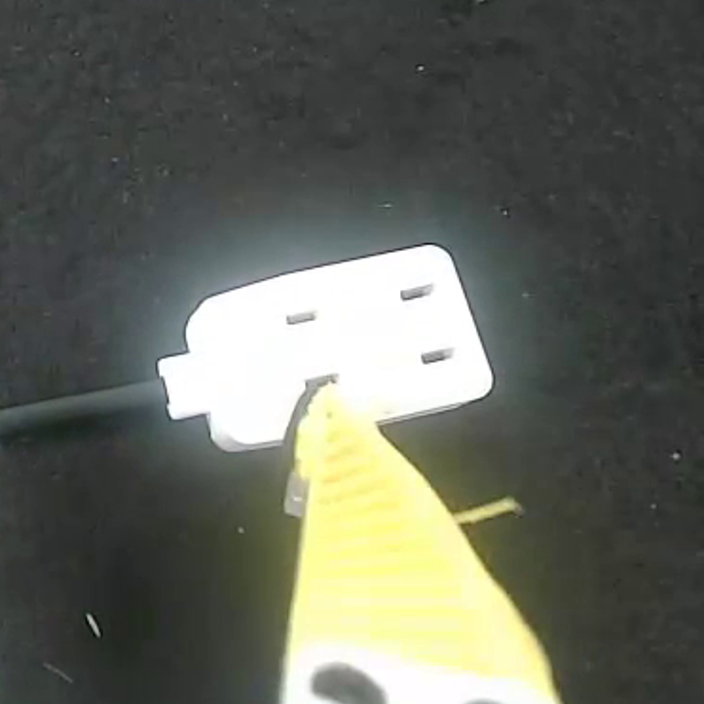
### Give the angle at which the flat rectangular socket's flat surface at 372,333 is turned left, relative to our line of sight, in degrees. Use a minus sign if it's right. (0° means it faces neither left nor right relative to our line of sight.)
-20

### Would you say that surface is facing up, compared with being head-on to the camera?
yes

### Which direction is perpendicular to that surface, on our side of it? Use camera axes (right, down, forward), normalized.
[0.31, -0.27, -0.91]

